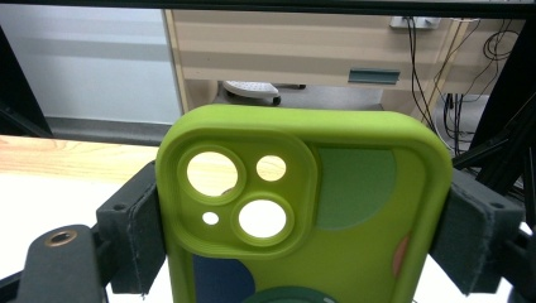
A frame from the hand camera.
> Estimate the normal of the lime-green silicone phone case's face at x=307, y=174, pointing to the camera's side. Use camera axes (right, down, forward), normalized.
[0.01, 0.36, -0.93]
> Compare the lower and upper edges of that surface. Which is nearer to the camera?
upper
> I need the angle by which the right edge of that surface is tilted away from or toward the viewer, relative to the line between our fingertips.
0°
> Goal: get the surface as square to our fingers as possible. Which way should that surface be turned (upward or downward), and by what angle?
turn it 4° up
